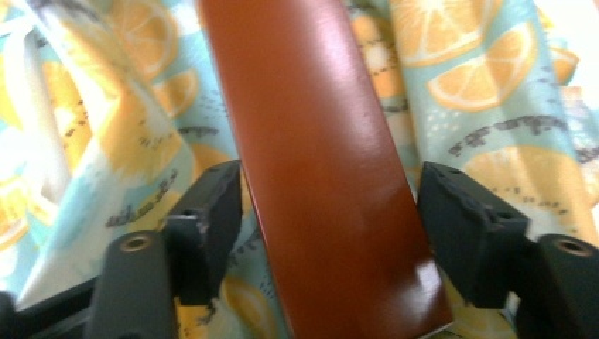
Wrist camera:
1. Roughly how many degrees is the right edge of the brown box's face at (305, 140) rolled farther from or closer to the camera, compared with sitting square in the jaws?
4° farther
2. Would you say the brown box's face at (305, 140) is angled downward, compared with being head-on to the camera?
no
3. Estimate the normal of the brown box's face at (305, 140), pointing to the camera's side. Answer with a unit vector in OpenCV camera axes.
[0.08, -0.13, -0.99]
